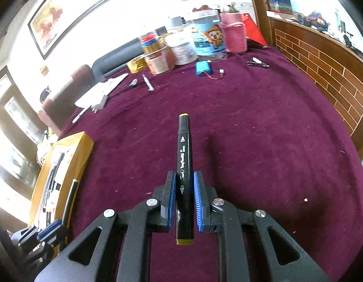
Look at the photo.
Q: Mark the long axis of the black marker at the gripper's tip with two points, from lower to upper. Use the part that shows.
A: x=184, y=244 and x=184, y=113
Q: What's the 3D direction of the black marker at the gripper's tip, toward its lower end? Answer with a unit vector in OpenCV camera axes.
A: (-0.01, 0.79, -0.62)
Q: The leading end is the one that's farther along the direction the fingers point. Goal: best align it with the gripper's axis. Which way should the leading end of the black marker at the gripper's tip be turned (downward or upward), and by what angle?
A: Turn it downward by 37 degrees.
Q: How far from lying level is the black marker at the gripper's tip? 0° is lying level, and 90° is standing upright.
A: 0 degrees.
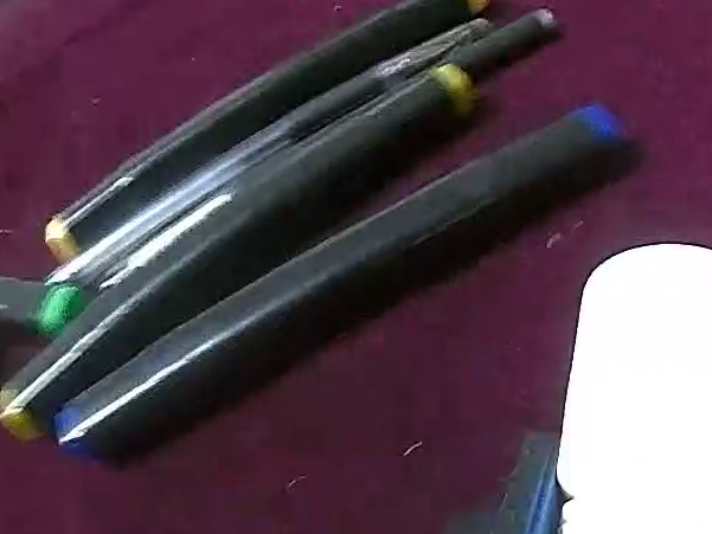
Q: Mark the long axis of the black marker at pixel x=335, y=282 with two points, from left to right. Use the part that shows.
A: x=64, y=451 and x=621, y=128
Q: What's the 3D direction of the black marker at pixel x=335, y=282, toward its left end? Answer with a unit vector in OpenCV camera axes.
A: (-0.88, 0.48, 0.01)
